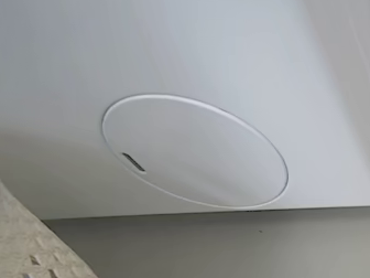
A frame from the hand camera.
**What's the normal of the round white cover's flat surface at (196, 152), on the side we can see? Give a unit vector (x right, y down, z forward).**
x=-0.30, y=0.75, z=-0.58

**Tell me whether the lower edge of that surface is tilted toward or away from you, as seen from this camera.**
away from me

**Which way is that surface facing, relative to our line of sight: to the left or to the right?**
to the left

